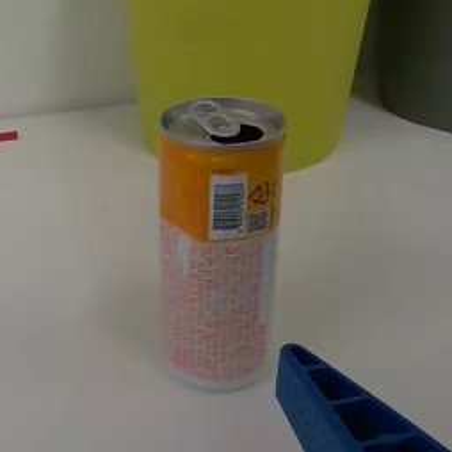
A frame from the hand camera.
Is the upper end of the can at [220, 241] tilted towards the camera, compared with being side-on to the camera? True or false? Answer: True.
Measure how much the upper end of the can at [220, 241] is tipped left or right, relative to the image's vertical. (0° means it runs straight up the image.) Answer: Right by 1°.
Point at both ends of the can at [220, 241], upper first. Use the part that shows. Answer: [223, 98] and [217, 388]
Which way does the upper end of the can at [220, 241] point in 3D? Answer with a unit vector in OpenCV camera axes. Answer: (0.03, -0.87, -0.49)
